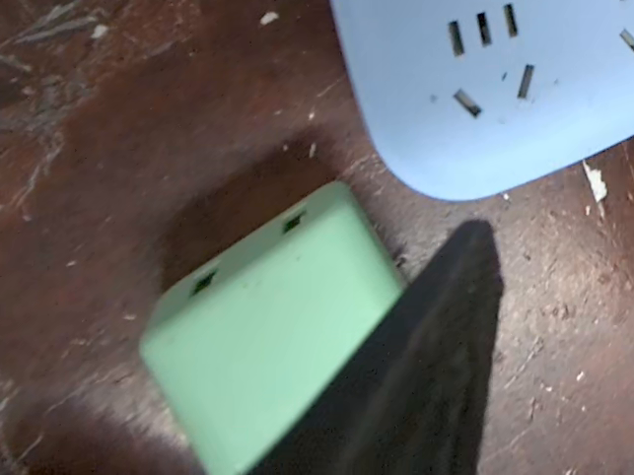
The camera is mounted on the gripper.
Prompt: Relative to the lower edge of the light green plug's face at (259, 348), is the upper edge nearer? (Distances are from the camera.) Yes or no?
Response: yes

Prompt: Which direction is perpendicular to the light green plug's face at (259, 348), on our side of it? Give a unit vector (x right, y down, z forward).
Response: (0.03, 0.26, -0.97)

